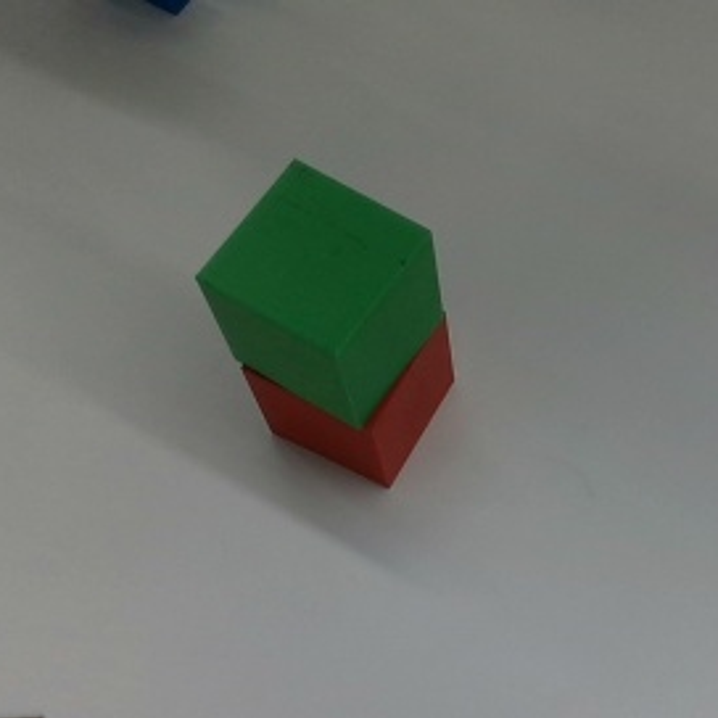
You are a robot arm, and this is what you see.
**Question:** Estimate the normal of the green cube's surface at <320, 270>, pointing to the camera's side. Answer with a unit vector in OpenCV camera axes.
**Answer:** (-0.11, -0.40, -0.91)

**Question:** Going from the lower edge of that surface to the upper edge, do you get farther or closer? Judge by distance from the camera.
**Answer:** farther

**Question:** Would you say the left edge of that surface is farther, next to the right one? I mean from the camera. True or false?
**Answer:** true

